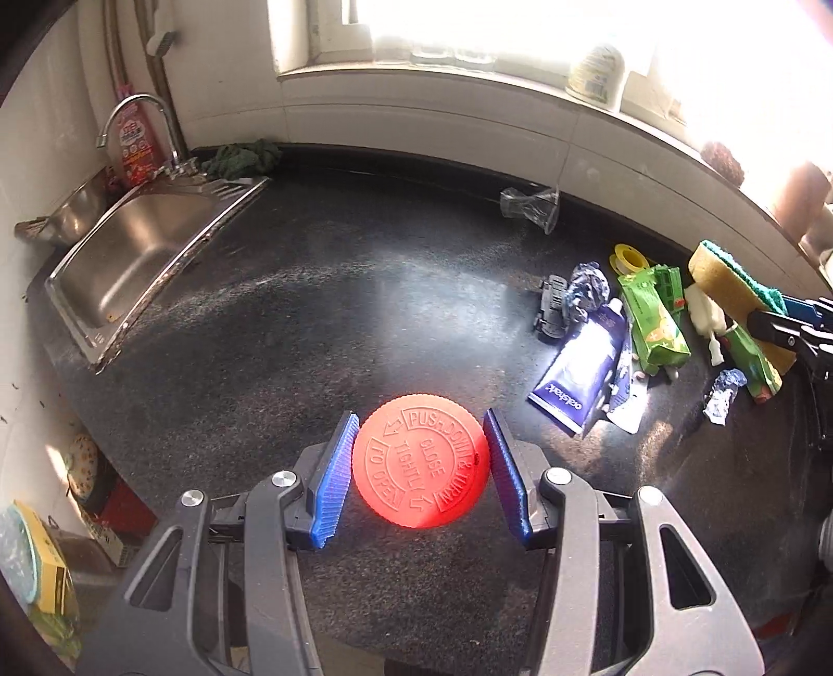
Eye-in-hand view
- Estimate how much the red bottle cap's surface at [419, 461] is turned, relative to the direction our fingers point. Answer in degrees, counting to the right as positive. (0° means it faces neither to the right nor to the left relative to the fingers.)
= -3
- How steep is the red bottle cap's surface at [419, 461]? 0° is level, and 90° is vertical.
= 12 degrees
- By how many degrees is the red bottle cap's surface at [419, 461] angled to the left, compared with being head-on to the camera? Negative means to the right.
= 1
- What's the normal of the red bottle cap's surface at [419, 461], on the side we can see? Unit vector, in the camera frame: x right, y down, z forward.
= (-0.03, -0.38, -0.92)
